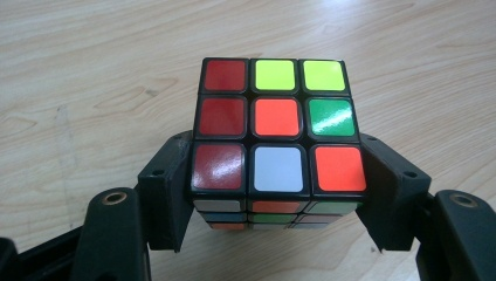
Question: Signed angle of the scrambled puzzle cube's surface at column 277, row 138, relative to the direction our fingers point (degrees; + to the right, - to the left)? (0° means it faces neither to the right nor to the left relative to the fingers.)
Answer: 0

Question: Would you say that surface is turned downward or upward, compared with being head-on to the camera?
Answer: Upward

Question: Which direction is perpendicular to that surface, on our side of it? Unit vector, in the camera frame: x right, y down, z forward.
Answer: x=0.00, y=-0.43, z=-0.90

